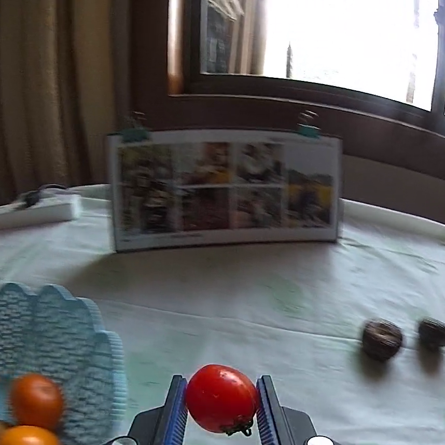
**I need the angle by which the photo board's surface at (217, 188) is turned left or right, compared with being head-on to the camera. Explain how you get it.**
Normal (right, down, forward): [0.17, 0.11, -0.98]
Result: 9° right

